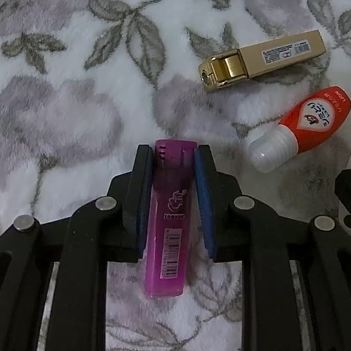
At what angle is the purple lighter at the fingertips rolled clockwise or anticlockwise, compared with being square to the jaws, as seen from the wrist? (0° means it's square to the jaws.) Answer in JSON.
{"direction": "clockwise", "degrees": 3}
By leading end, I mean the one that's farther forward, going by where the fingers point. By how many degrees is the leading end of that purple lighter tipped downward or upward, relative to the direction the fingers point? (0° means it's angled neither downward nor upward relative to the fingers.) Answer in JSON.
{"direction": "up", "degrees": 58}
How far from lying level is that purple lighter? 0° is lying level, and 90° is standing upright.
1 degree
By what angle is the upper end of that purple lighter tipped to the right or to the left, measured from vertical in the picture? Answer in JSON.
{"direction": "right", "degrees": 3}
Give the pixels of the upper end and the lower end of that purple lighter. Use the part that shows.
(173,139) and (164,298)
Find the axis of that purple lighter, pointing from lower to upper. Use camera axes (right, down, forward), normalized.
[0.05, -1.00, -0.04]
